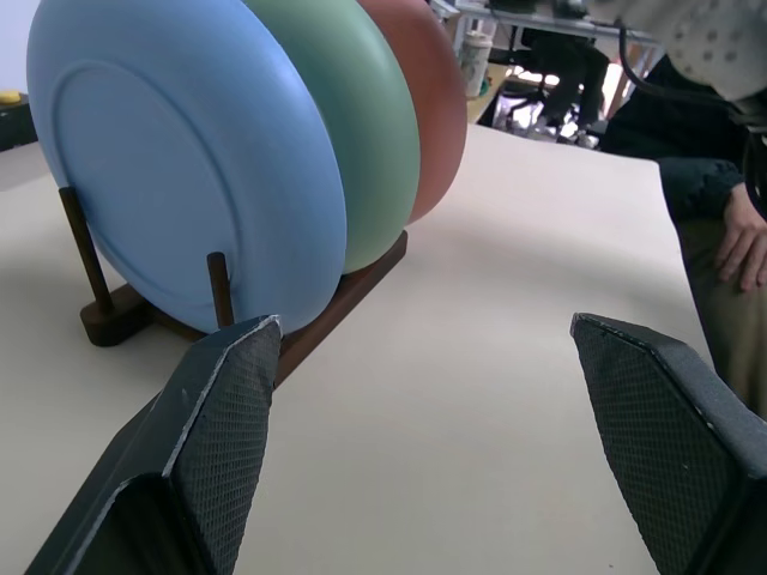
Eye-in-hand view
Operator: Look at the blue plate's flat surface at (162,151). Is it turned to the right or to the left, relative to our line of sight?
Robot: left
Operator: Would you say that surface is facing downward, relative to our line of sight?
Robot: yes
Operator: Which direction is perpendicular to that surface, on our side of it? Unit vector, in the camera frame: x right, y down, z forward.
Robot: [-0.43, 0.53, -0.73]
